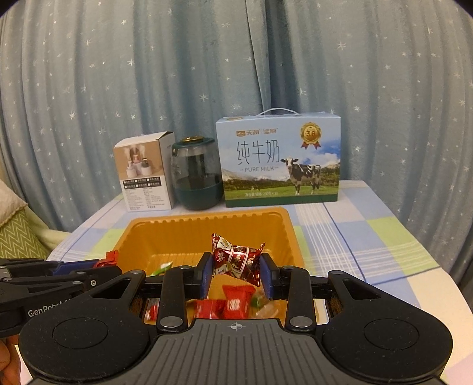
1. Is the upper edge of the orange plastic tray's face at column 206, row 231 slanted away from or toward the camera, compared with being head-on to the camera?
Toward
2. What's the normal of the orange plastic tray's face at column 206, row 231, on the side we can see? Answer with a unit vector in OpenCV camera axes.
(-0.05, 0.24, -0.97)
